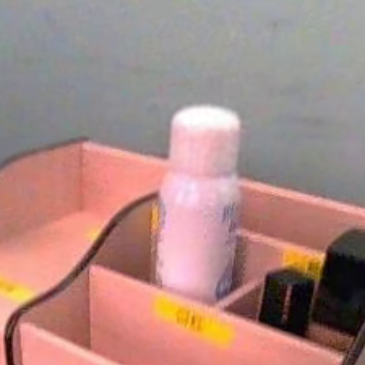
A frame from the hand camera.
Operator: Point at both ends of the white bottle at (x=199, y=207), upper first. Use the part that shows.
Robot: (x=204, y=106) and (x=195, y=302)
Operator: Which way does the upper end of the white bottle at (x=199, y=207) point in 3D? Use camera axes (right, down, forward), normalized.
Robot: (0.02, -0.97, -0.22)
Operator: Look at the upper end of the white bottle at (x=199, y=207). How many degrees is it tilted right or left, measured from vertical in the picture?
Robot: 3 deg right
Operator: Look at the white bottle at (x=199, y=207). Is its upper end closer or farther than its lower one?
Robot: closer
